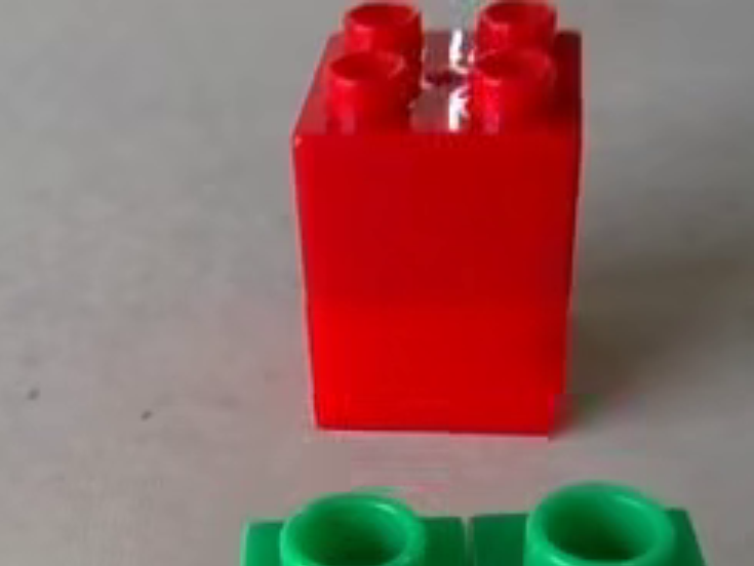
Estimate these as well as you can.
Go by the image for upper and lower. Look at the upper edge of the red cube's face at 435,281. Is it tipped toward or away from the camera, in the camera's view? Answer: Toward
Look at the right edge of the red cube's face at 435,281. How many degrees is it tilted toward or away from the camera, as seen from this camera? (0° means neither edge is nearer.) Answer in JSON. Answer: {"direction": "toward", "degrees": 1}
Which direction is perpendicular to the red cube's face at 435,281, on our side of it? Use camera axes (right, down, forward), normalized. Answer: [-0.05, 0.40, -0.92]
